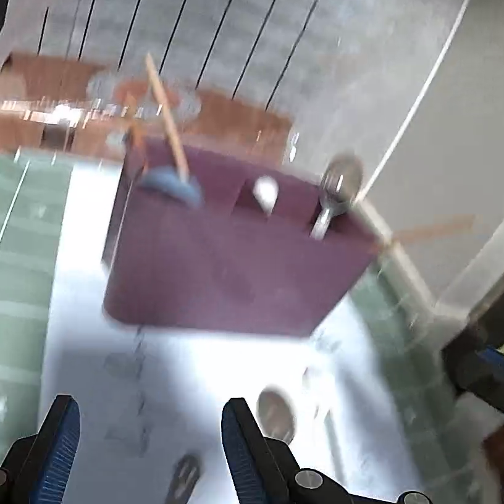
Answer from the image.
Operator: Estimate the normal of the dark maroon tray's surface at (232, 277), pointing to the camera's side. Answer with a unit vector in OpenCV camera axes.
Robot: [0.28, 0.66, -0.69]
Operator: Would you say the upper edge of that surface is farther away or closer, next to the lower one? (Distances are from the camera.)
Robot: Closer
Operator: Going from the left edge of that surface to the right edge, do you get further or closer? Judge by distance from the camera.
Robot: Further
